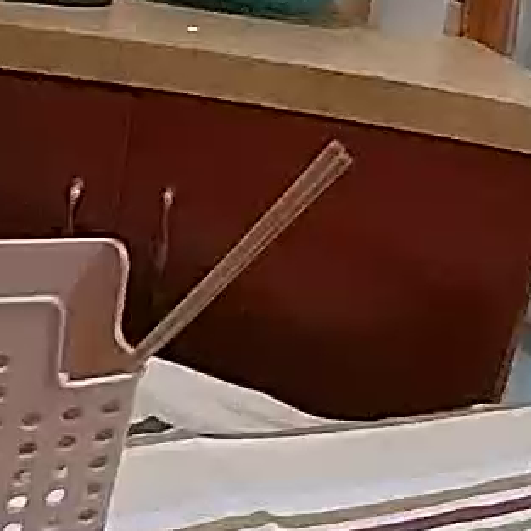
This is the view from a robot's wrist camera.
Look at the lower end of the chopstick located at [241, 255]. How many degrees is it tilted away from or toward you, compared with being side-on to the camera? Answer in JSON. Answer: {"direction": "away", "degrees": 9}
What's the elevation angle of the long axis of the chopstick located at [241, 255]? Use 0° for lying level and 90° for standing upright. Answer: 55°
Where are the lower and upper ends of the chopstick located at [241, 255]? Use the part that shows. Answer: [134, 361] and [345, 147]
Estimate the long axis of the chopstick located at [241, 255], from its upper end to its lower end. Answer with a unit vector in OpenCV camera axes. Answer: [-0.71, 0.69, 0.14]
